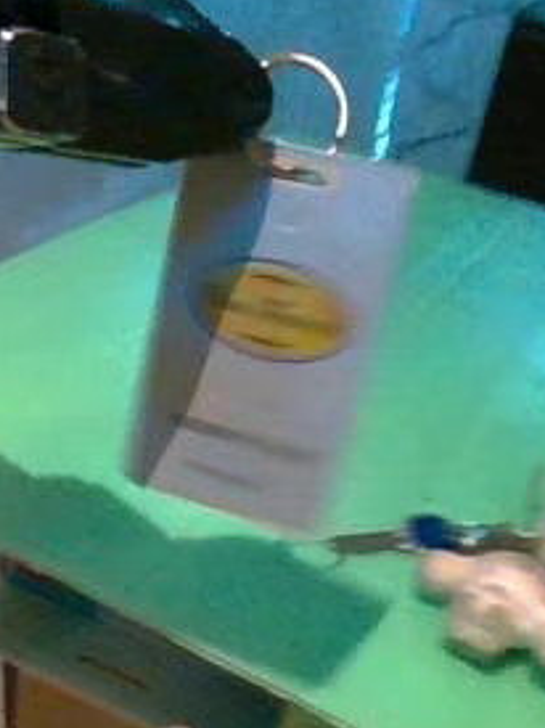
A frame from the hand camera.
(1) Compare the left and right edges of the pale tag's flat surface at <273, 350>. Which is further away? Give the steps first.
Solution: Normal (right, down, forward): (-0.18, 0.13, -0.98)
Result: Left
